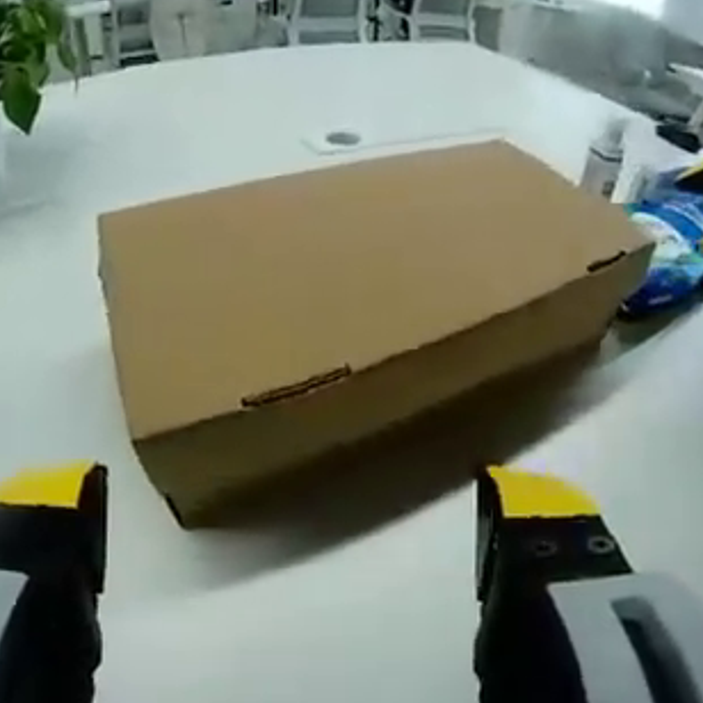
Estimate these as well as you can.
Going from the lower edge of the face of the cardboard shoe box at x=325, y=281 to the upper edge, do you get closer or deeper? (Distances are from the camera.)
deeper

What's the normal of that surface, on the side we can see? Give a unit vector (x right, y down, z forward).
[0.07, -0.67, -0.74]

